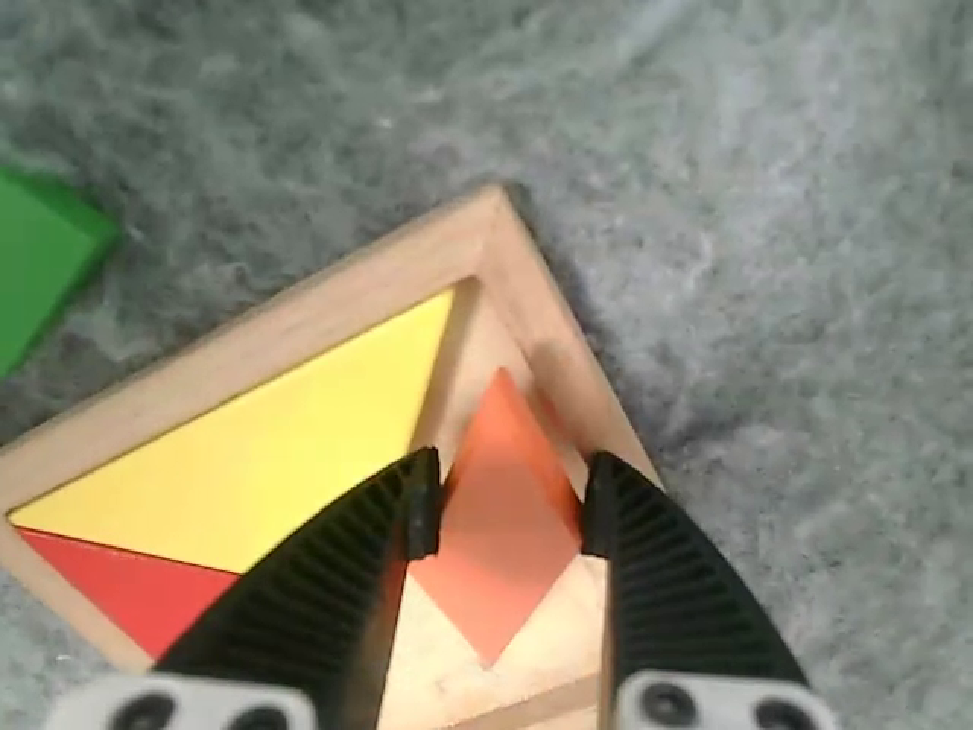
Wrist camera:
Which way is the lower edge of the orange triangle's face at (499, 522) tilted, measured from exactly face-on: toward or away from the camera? away
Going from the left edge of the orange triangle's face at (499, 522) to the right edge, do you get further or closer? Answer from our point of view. closer
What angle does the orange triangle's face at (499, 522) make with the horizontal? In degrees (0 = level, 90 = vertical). 7 degrees
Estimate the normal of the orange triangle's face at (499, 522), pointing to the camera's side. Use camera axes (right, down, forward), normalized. (-0.17, 0.52, -0.84)
